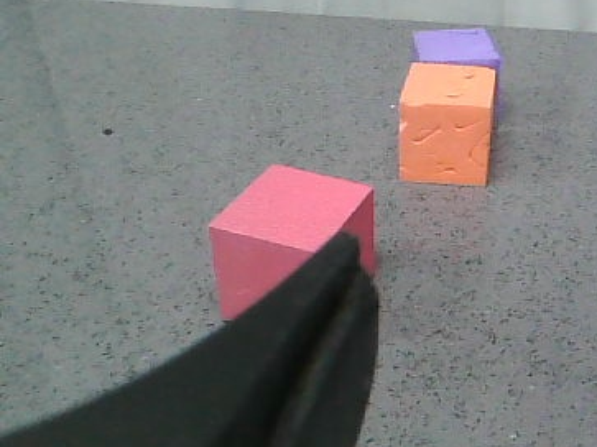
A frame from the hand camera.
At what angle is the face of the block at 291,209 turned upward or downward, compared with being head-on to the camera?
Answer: 54° upward
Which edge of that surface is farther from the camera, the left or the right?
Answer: The left edge
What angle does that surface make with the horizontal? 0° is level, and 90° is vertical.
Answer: 1°
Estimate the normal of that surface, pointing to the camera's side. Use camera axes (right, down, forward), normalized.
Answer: x=-0.08, y=-0.80, z=-0.60
